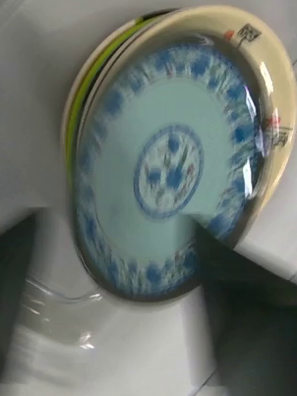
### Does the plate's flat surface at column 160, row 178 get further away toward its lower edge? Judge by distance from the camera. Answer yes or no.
Yes

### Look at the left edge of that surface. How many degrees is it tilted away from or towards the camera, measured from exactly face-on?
Towards the camera by 41°

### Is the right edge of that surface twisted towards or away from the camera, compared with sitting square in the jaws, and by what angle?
Away from the camera by 35°

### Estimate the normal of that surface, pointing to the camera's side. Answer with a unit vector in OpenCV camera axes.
(0.61, 0.30, -0.73)

